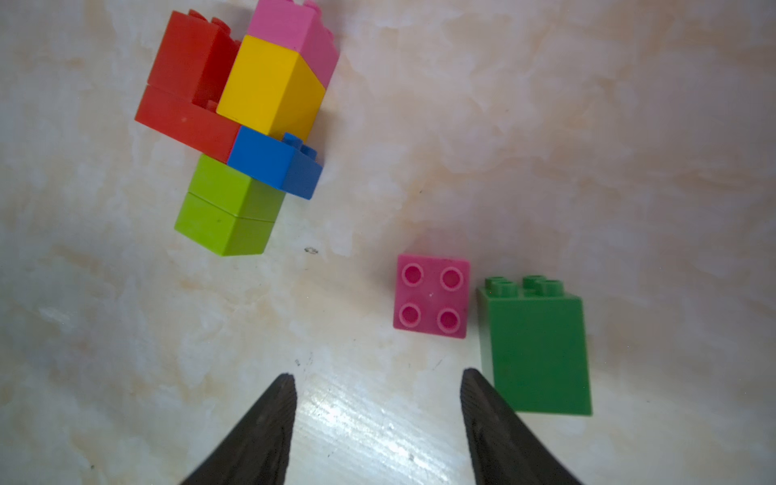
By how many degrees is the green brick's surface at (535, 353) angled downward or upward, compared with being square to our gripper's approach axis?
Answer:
28° up
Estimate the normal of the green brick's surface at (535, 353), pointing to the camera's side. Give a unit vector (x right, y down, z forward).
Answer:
x=-0.18, y=0.00, z=-0.98
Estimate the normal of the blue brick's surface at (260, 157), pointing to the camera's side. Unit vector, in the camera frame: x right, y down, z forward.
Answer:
x=-0.17, y=0.02, z=-0.99
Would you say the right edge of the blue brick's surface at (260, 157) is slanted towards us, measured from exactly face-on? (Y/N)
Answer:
Y
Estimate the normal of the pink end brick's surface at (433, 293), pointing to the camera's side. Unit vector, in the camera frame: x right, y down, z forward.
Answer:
x=-0.16, y=0.04, z=-0.99
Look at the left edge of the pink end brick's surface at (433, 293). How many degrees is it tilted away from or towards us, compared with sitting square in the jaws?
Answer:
11° away
